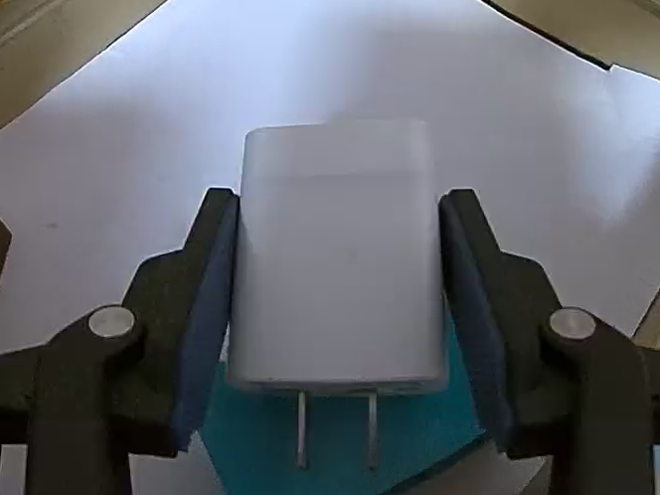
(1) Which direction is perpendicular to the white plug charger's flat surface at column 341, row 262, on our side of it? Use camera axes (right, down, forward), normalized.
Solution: [-0.12, -0.27, -0.95]
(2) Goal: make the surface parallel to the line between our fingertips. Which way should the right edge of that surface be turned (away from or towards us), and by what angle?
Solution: turn it 7 deg away from us
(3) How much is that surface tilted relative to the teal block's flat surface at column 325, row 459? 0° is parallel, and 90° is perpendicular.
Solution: 11 deg
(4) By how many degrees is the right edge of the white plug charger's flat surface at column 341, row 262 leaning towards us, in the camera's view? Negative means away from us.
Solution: 6
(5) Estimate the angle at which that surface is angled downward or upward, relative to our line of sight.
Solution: 15 deg up
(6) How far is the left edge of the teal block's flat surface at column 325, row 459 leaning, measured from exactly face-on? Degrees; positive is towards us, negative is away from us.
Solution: -5
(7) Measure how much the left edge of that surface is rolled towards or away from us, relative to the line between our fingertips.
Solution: 4 deg away
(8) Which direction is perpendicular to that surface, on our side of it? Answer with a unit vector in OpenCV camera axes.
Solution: [-0.07, -0.45, -0.89]
